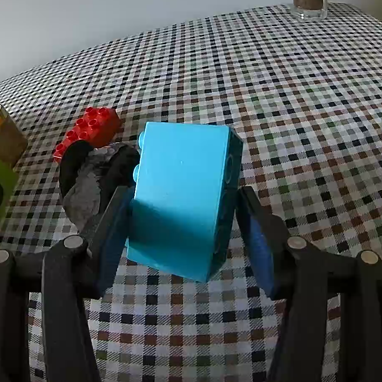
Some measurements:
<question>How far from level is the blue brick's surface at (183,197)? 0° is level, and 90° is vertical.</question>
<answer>36°</answer>
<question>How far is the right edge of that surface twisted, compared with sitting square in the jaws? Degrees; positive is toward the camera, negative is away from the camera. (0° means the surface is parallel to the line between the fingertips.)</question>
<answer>22</answer>
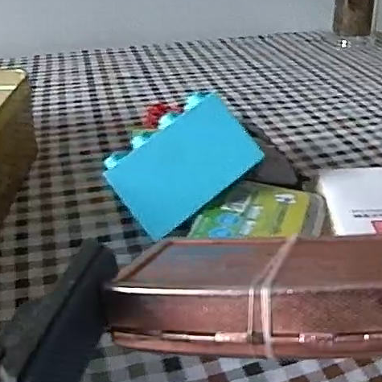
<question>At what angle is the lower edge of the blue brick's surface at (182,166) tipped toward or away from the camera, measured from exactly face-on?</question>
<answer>toward by 4°</answer>
